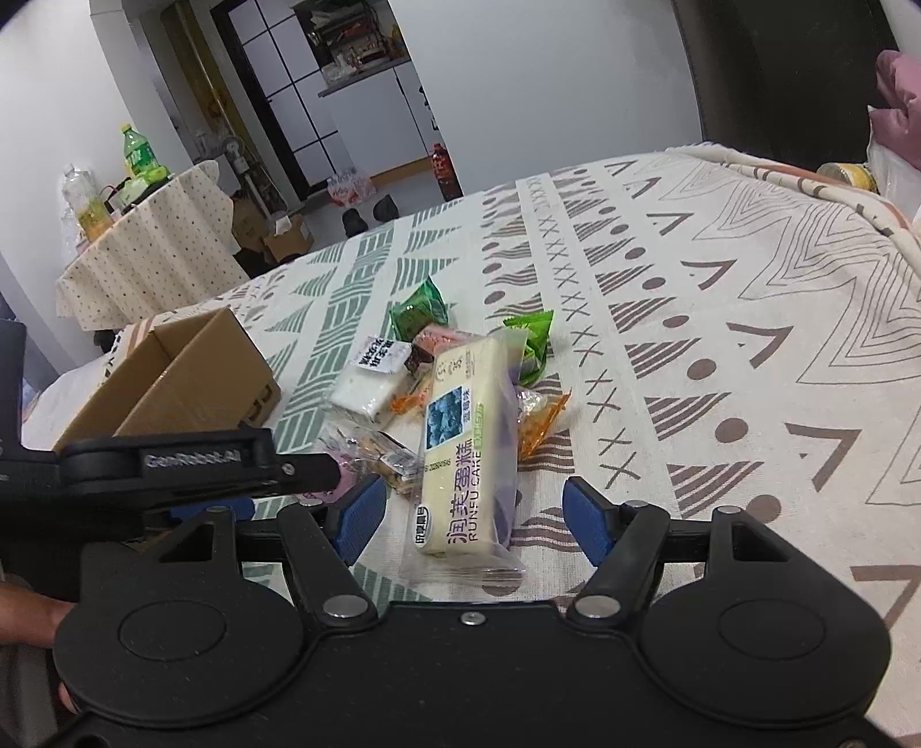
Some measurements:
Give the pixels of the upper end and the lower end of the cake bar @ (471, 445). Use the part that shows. (472, 334) and (470, 557)
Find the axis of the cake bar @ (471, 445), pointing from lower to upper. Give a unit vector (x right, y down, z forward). (0.02, -0.82, 0.58)
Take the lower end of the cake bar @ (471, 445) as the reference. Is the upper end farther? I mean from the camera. yes
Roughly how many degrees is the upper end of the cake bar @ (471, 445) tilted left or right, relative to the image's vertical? 0 degrees
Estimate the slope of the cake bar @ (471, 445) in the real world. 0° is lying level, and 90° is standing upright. 11 degrees
